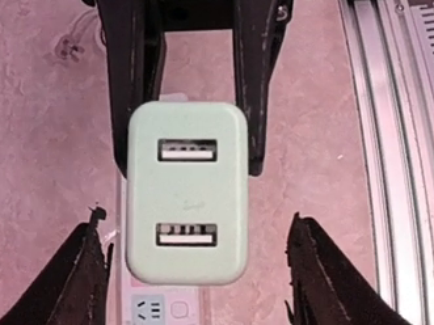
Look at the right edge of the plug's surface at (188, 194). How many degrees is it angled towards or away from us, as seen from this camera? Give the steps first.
Normal (right, down, forward): (-0.01, -0.05, -1.00)
Result: 4° towards us.
